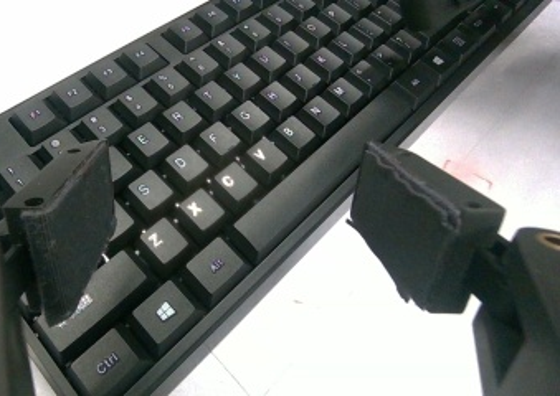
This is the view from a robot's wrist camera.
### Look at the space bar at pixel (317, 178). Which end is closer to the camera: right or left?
left

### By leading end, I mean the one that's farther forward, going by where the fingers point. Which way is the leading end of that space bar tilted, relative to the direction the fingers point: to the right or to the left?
right

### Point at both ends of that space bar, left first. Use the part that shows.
(242, 252) and (404, 93)

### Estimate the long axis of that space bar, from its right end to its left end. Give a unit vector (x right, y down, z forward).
x=-0.62, y=0.60, z=-0.50

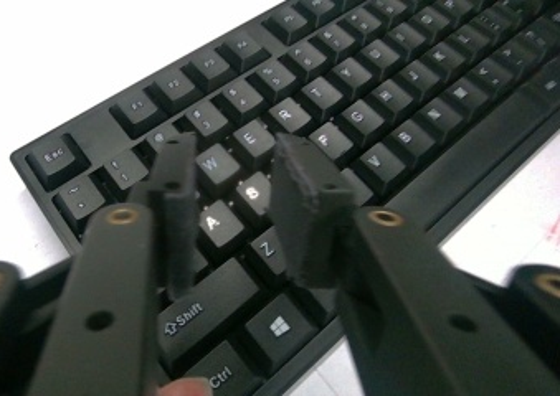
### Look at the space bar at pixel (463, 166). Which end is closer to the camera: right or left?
left

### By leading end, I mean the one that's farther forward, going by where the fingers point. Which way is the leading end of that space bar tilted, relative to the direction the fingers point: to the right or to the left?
right

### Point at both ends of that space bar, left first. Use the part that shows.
(404, 221) and (536, 99)

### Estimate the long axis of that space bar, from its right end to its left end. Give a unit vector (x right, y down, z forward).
x=-0.71, y=0.56, z=-0.41

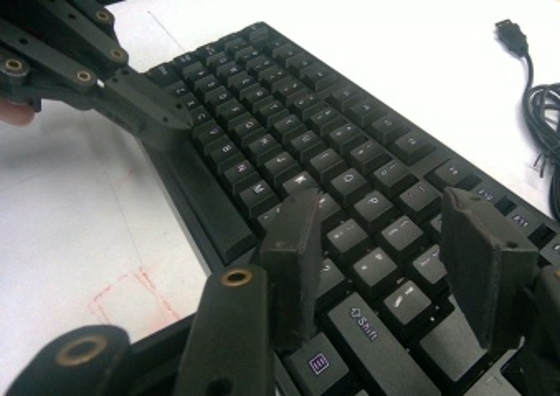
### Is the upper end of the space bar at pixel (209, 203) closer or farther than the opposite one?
farther

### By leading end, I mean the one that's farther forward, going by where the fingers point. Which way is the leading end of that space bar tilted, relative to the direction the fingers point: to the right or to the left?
left

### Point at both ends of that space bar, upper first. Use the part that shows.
(176, 148) and (240, 255)

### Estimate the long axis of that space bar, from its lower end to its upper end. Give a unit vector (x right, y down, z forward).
x=-0.46, y=-0.59, z=0.66

